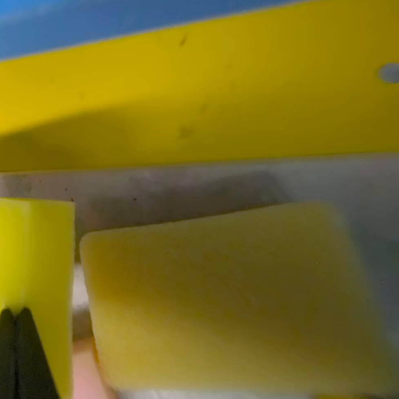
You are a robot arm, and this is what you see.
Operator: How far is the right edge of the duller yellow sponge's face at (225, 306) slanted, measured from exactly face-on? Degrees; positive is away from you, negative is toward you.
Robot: 16
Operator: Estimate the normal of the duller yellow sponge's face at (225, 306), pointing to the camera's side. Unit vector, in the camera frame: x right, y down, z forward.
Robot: x=0.23, y=-0.11, z=-0.97
